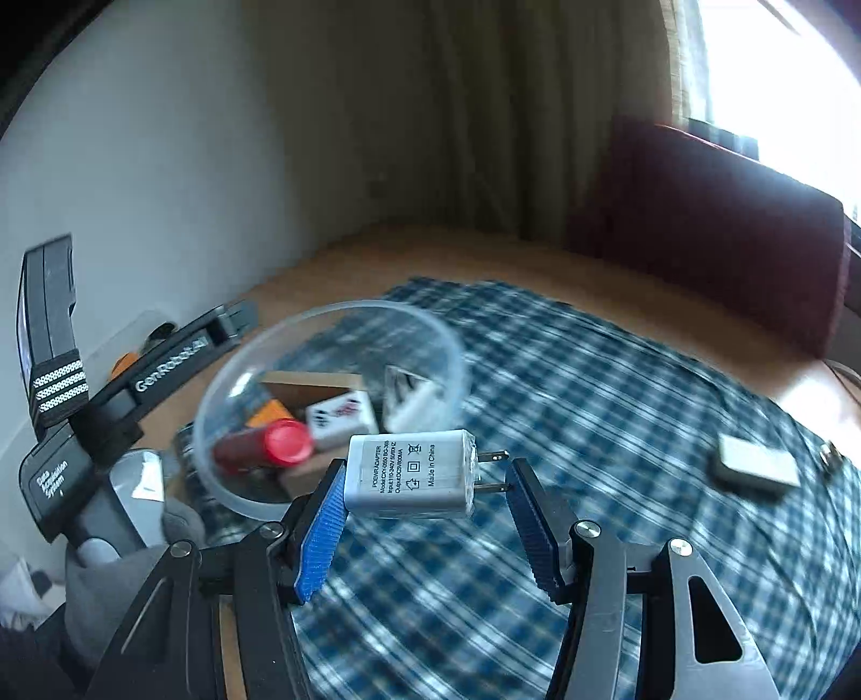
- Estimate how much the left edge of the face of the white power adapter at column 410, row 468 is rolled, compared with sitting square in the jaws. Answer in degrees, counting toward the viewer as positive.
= -7
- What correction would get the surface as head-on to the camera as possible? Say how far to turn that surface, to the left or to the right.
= turn it 11 degrees right
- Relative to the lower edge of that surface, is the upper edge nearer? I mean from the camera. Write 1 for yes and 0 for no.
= 0
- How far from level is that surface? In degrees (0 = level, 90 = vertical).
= 9 degrees
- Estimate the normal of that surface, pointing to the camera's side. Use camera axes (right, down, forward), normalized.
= [-0.13, -0.68, -0.72]
